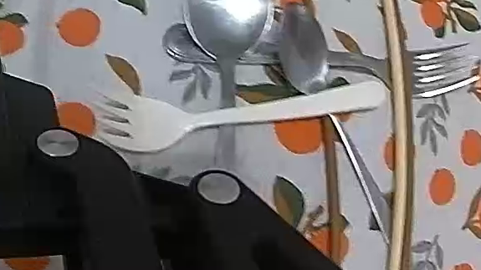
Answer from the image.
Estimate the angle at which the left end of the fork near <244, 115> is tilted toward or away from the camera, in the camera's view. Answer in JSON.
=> {"direction": "toward", "degrees": 16}
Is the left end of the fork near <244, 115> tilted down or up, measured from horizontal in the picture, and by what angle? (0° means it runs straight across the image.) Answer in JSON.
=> {"direction": "down", "degrees": 8}
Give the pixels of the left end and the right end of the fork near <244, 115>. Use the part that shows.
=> <97, 129> and <387, 87>
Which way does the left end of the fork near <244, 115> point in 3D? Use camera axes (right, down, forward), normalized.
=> x=-0.97, y=0.09, z=-0.24
